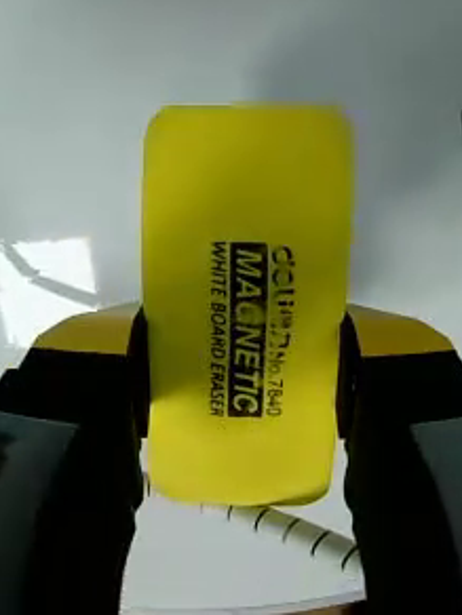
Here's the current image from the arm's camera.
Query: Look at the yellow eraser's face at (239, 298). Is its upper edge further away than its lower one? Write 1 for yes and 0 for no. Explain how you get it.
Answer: Normal (right, down, forward): x=-0.04, y=0.24, z=-0.97
Result: 0
